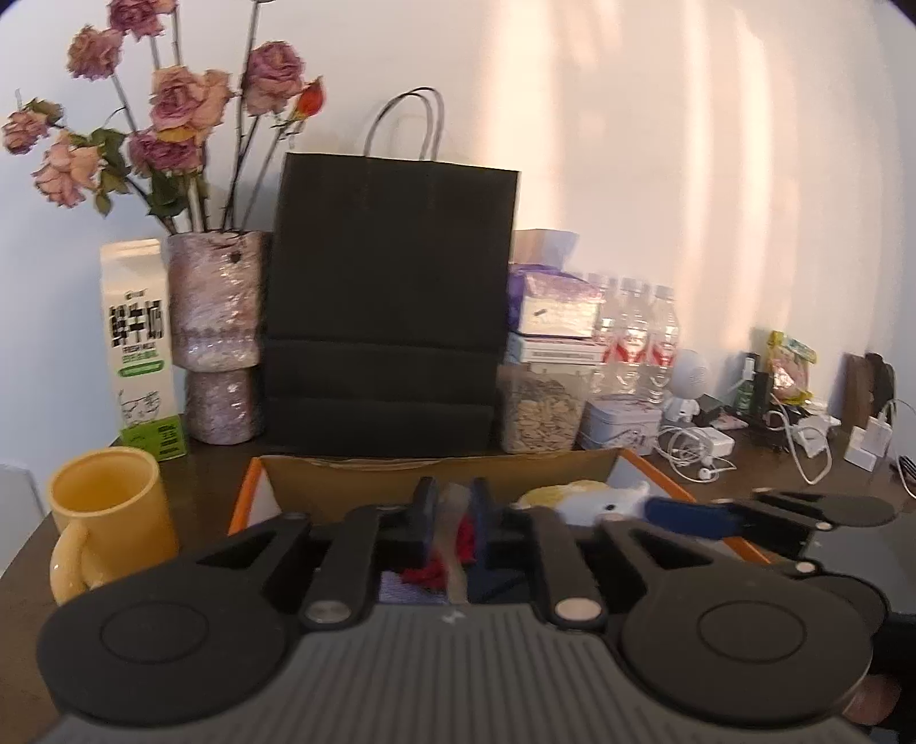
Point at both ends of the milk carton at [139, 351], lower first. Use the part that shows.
[156, 462] and [137, 240]
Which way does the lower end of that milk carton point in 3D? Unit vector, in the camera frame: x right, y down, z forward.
x=-0.07, y=0.97, z=0.25
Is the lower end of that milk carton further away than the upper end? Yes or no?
yes
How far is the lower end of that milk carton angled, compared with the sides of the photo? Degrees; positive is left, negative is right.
-5
